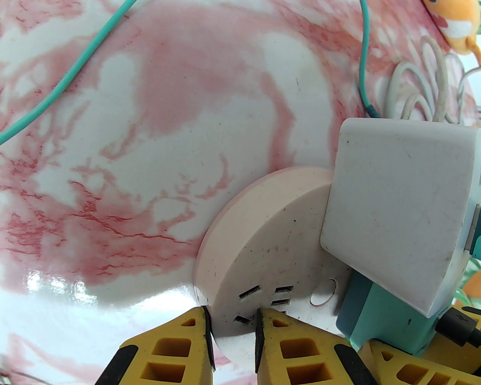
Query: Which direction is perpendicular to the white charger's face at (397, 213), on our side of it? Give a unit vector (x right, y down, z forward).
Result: (-0.88, 0.03, -0.47)
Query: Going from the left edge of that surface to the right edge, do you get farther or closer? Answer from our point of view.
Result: Closer
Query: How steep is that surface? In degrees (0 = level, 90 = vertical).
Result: 89°
